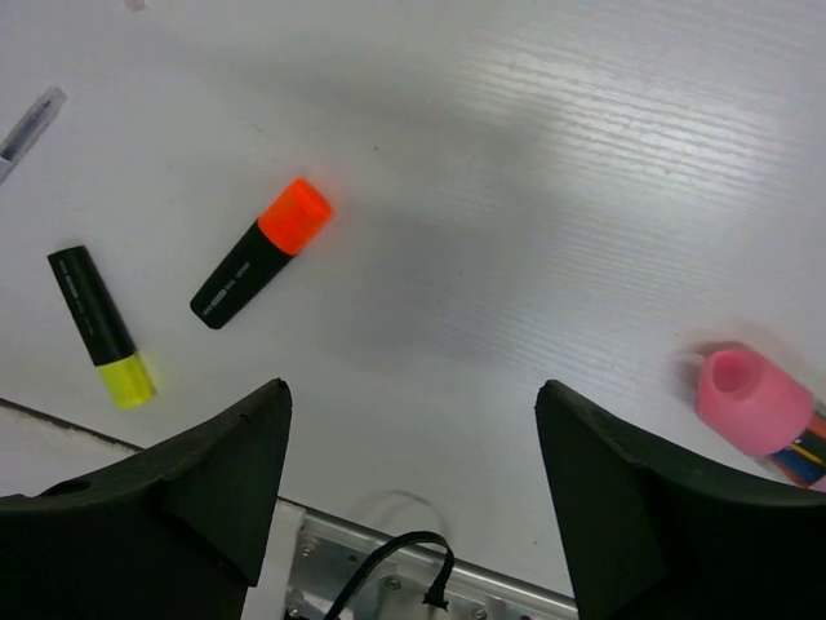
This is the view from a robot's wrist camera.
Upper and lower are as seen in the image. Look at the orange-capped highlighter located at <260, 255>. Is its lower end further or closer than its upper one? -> further
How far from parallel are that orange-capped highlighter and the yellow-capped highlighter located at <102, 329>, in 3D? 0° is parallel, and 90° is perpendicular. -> 66 degrees
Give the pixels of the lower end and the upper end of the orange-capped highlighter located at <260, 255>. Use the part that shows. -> <200, 319> and <319, 193>
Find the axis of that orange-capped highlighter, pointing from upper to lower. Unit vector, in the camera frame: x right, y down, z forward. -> [-0.71, 0.58, 0.39]
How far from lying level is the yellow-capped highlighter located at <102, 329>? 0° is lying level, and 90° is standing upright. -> 2 degrees
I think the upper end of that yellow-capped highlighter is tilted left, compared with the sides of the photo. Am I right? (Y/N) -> Y
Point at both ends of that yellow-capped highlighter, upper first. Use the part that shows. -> <63, 249> and <138, 405>
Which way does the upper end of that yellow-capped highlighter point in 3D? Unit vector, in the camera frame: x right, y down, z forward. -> [-0.30, -0.93, -0.22]
